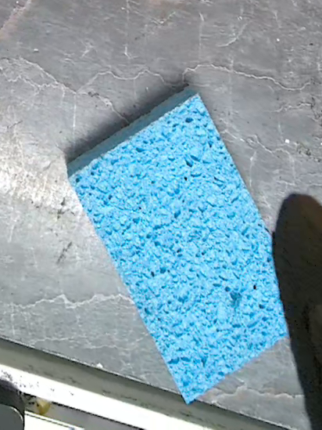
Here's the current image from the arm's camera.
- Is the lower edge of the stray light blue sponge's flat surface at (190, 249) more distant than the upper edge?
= Yes
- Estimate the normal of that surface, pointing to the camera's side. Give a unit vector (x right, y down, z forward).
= [0.25, 0.41, -0.88]
